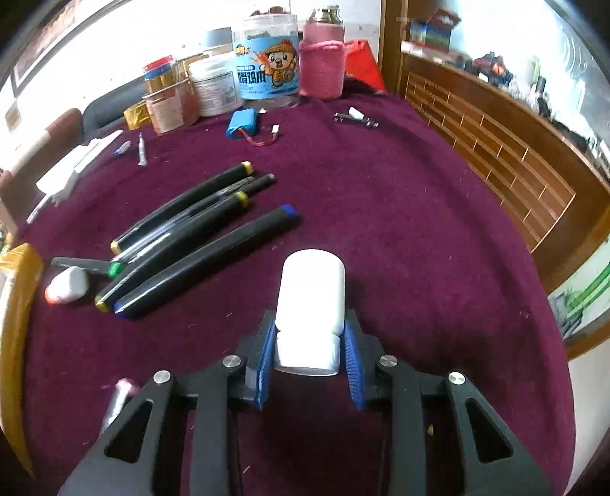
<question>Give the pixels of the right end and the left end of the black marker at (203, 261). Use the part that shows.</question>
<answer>(296, 212) and (116, 315)</answer>
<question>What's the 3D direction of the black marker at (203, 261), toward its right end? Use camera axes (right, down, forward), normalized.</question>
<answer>[0.81, -0.47, 0.35]</answer>
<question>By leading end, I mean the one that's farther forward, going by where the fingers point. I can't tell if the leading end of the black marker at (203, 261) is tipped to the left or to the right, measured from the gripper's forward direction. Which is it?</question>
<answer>Right</answer>
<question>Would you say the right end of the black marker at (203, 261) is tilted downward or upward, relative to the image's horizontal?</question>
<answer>Up</answer>
